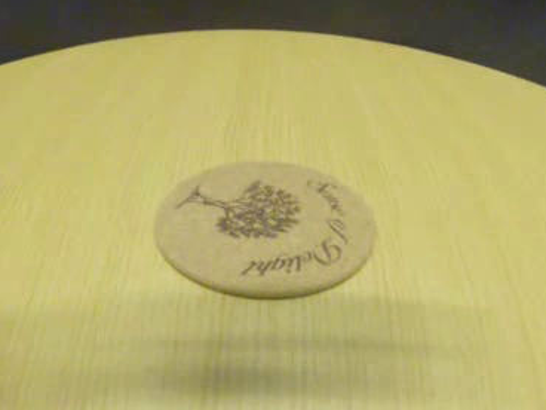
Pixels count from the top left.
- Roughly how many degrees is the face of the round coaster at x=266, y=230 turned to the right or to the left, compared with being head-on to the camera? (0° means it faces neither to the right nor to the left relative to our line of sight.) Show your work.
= Normal (right, down, forward): (0.07, -0.74, -0.67)
Result: 5 degrees right
